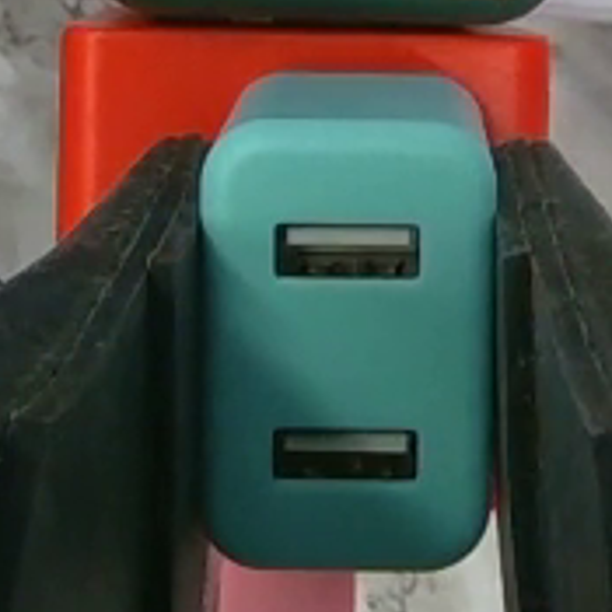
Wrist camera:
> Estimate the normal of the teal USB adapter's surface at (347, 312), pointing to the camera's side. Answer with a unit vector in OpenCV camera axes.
(-0.08, 0.26, -0.96)
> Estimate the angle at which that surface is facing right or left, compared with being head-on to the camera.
Left by 3 degrees.
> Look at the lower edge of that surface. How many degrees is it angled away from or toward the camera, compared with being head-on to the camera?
Away from the camera by 16 degrees.
